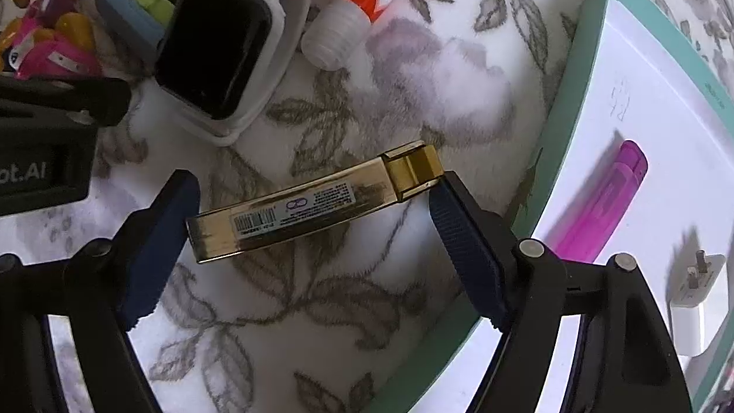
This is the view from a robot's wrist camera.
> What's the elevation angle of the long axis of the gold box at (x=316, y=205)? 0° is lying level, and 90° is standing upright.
1°
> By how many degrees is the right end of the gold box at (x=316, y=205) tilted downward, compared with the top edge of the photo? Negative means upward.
-18
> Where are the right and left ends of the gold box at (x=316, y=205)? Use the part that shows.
(x=439, y=158) and (x=190, y=241)
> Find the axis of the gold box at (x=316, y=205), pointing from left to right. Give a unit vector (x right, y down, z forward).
(0.93, -0.34, 0.14)
